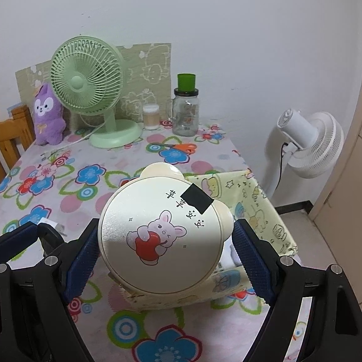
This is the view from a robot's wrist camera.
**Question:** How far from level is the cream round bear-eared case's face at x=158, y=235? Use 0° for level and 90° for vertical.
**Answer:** 26°

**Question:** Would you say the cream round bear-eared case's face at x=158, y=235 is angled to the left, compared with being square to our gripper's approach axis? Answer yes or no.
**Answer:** no

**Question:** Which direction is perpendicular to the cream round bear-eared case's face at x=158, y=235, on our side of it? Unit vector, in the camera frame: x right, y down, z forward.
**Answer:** (0.18, -0.41, -0.89)

